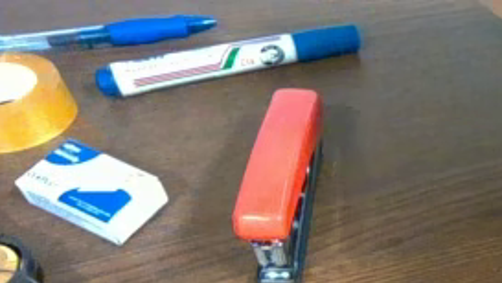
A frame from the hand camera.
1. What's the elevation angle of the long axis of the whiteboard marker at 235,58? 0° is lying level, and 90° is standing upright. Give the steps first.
Ends: left 96,82; right 360,36
Axis, right to left (right, down, forward): x=-0.96, y=0.27, z=-0.09
Up: x=-0.18, y=-0.78, z=-0.60
Result: 1°
